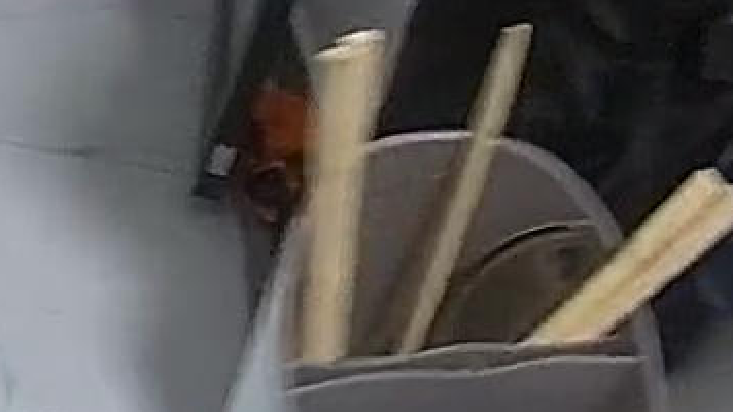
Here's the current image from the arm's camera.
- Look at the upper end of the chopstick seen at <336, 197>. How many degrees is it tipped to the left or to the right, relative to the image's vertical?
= 6° right
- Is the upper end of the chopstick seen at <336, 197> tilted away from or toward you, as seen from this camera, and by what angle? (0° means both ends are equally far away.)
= 28° toward
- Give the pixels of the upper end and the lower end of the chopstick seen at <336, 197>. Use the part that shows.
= <351, 29> and <318, 365>
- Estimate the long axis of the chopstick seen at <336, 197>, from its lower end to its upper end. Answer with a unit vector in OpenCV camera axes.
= x=0.11, y=-0.88, z=-0.46
